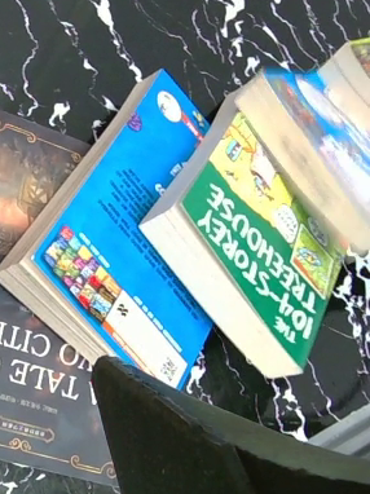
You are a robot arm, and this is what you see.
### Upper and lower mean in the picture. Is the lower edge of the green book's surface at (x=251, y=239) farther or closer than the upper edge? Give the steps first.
Normal (right, down, forward): [0.75, -0.29, -0.60]
Result: closer

